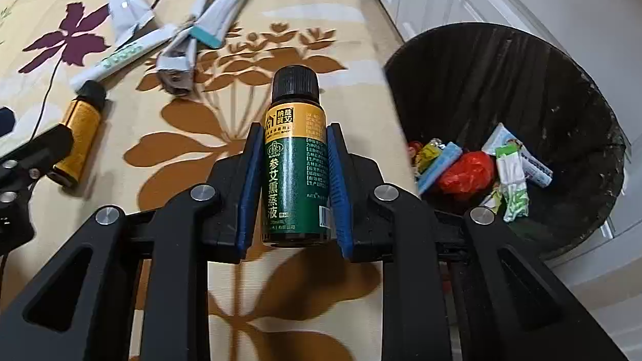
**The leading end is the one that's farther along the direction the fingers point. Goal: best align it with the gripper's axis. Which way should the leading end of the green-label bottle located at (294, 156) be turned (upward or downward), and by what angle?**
Turn it downward by 34°

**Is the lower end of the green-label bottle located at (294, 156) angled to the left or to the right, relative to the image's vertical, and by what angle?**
To the right by 1°

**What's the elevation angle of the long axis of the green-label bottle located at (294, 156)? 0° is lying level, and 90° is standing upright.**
5°

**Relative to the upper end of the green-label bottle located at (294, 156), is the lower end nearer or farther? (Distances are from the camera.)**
Nearer

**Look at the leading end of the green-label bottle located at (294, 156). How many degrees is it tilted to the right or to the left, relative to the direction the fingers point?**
To the left by 1°

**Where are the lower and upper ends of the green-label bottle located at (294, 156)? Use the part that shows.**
(295, 247) and (293, 65)

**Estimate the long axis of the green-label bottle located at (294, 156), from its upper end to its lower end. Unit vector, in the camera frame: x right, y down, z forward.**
(0.05, 0.95, -0.31)

